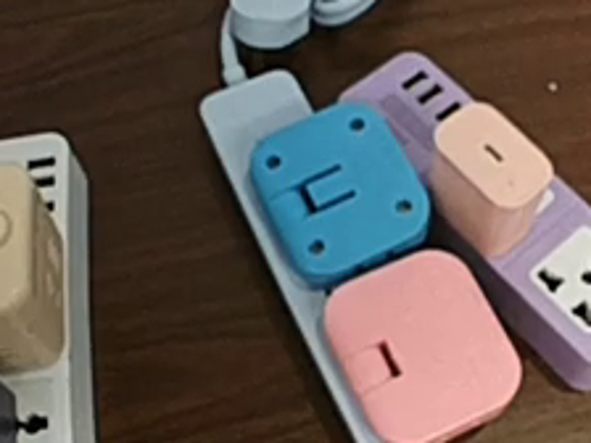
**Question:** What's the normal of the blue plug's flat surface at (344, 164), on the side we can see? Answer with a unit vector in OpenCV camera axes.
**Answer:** [-0.12, -0.41, -0.90]

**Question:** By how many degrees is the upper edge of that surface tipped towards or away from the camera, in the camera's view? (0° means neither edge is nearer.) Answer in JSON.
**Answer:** {"direction": "away", "degrees": 28}

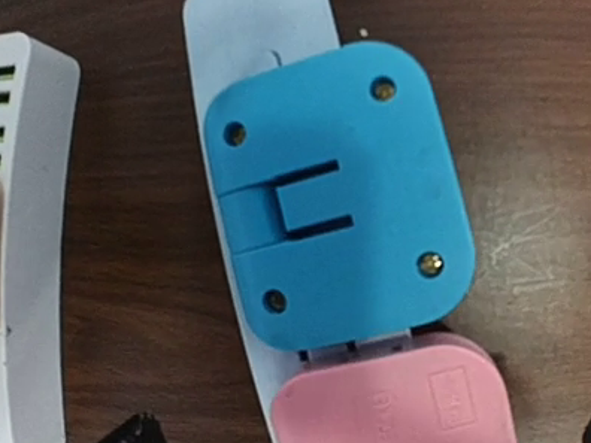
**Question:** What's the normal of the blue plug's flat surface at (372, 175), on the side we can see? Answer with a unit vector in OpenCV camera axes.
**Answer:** [-0.28, 0.00, -0.96]

